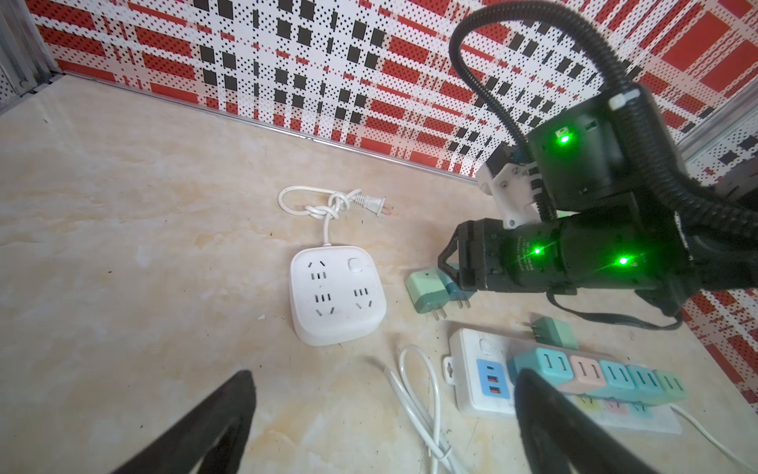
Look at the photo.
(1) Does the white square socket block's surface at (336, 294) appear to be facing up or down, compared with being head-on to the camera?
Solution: up
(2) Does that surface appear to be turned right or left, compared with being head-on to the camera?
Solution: right
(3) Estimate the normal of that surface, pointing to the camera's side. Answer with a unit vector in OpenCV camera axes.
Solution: x=0.33, y=-0.62, z=-0.71
